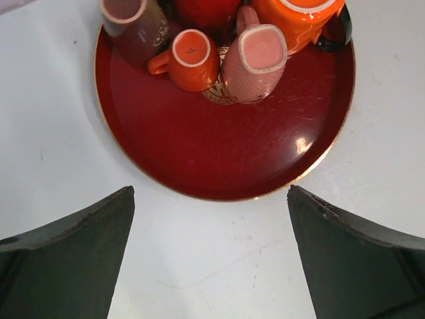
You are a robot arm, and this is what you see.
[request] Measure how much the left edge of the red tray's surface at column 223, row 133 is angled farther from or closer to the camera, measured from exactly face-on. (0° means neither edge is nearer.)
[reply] 3 degrees closer
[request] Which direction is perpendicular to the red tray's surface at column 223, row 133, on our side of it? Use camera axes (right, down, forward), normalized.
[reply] [0.02, 0.03, -1.00]
